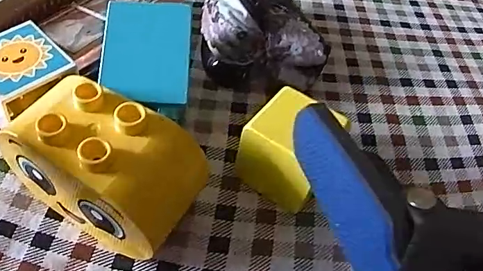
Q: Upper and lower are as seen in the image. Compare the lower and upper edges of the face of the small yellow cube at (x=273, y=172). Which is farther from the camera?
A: lower
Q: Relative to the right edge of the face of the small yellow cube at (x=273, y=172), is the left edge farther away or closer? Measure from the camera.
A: farther away
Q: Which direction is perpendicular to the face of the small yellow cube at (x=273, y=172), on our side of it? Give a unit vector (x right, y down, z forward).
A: (-0.59, 0.57, -0.57)
